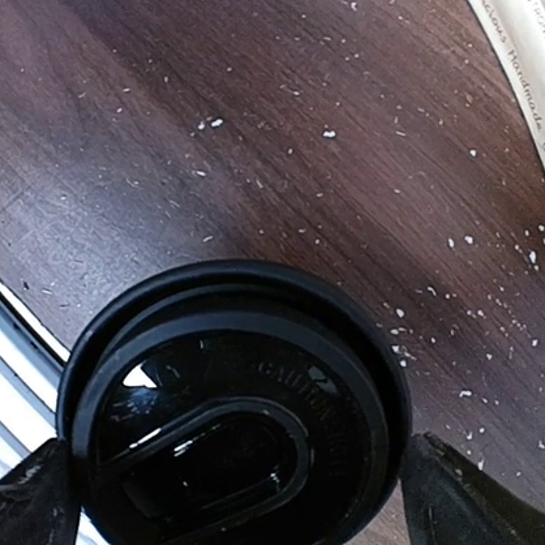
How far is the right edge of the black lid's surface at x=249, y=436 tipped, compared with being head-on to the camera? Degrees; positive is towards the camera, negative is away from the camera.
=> 0
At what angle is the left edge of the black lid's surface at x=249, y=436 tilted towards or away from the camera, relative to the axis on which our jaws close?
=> 2° away
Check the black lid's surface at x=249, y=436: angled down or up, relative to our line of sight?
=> down
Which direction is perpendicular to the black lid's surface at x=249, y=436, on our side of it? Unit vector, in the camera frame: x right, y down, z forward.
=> [0.05, 0.10, -0.99]
